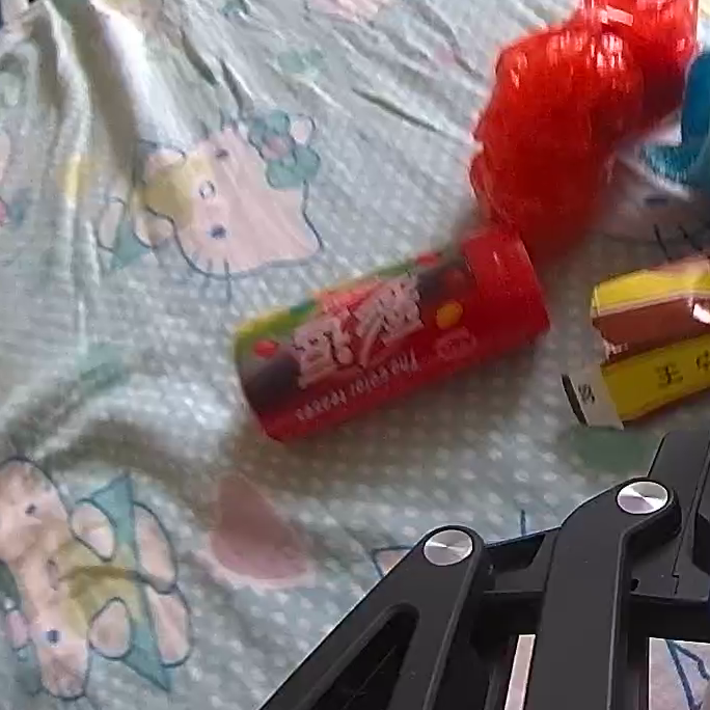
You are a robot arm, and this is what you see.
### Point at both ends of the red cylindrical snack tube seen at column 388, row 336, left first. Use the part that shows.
column 245, row 397 and column 537, row 276

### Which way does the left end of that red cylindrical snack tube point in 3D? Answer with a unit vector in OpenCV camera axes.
[-0.92, 0.37, 0.16]

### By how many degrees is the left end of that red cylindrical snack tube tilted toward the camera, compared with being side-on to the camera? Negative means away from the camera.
-6

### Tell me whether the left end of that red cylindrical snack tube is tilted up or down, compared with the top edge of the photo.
down

